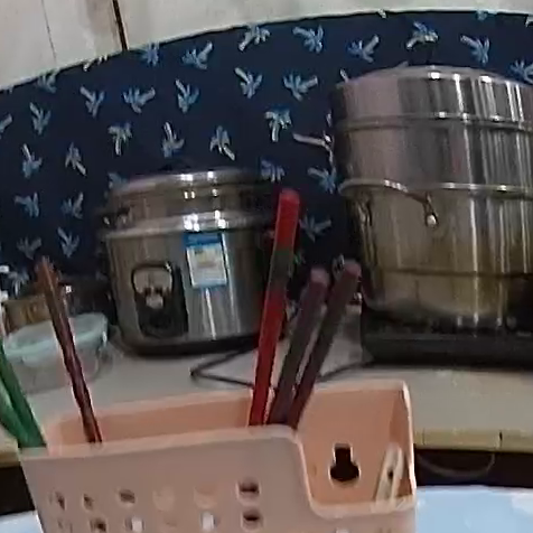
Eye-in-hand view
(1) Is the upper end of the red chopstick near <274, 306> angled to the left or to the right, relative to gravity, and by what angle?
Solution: Right by 17°
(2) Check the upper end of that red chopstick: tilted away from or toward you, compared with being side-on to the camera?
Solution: Toward
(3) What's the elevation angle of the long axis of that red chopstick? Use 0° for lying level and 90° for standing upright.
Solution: 73°
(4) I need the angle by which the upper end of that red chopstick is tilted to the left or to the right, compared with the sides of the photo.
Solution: Right by 9°
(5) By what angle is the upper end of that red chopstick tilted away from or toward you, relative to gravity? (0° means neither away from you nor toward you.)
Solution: Toward by 4°
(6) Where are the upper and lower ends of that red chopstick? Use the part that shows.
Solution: <292, 189> and <254, 425>
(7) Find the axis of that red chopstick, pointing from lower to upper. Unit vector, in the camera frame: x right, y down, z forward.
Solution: [0.16, -0.98, -0.15]
